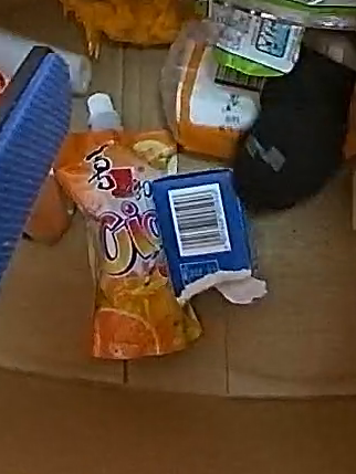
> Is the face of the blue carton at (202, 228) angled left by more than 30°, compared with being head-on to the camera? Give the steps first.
Normal (right, down, forward): x=-0.33, y=0.07, z=-0.94
Result: No
